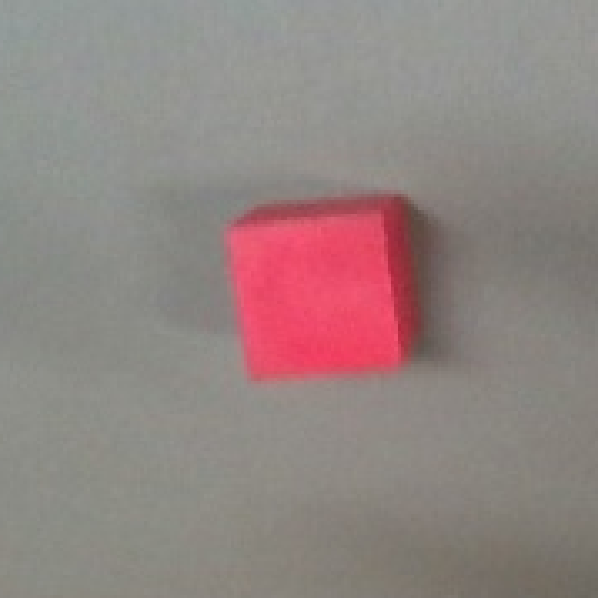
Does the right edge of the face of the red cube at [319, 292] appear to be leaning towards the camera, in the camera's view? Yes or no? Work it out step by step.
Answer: Normal (right, down, forward): x=-0.21, y=0.23, z=-0.95
Result: yes
